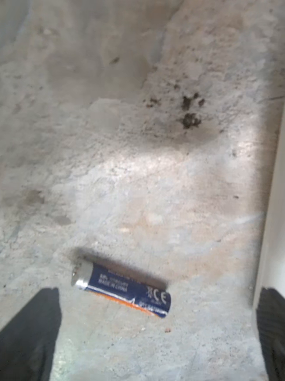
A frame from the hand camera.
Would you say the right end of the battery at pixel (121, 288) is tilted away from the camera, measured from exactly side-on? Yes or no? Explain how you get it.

Ends: right (169, 308); left (74, 269)
Axis, left to right (right, down, forward): x=0.84, y=0.43, z=0.34
Result: Yes

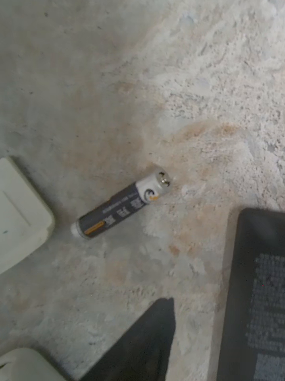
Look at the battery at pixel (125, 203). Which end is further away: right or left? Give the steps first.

Ends: right (168, 174); left (74, 236)
Axis, left to right (right, down, forward): x=0.71, y=-0.47, z=-0.52
Result: The left end

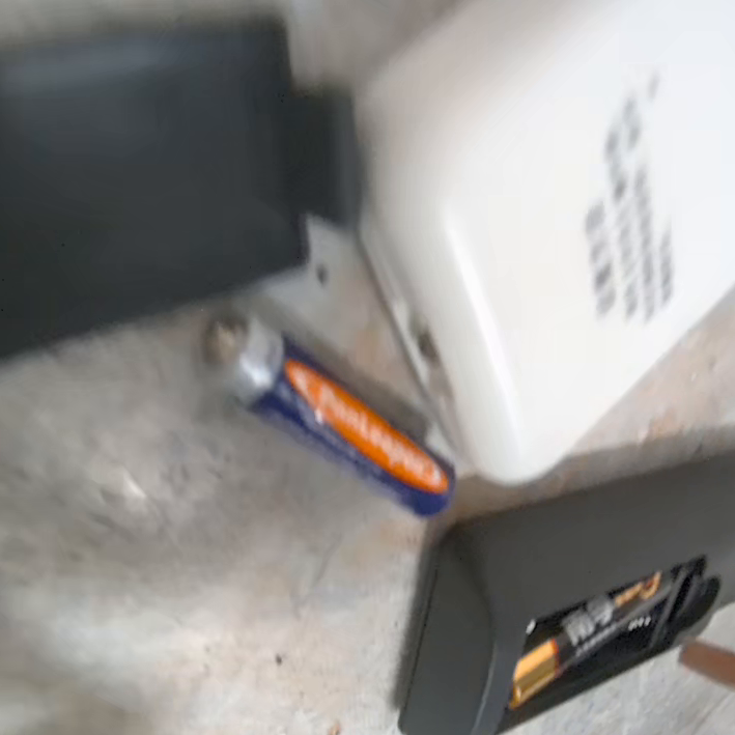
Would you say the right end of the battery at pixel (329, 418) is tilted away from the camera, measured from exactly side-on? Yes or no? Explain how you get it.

Ends: right (447, 505); left (207, 327)
Axis, left to right (right, down, forward): x=0.60, y=0.49, z=0.64
Result: Yes

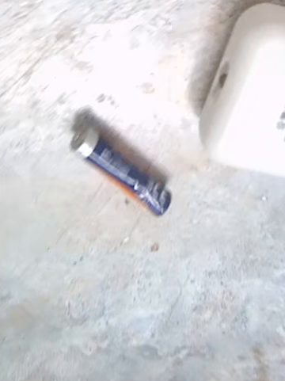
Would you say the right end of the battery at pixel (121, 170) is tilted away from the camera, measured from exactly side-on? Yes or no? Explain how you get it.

Ends: right (168, 208); left (75, 133)
Axis, left to right (right, down, forward): x=0.72, y=0.49, z=0.48
Result: Yes

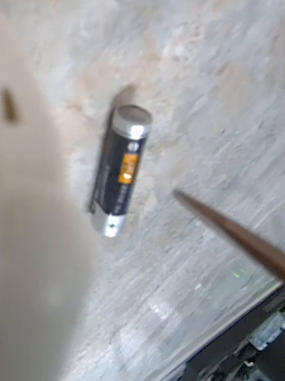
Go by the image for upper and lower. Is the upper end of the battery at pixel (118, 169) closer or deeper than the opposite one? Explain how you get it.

Ends: upper (131, 104); lower (105, 235)
Axis, lower to upper (right, down, forward): x=0.21, y=-0.74, z=-0.64
Result: Closer

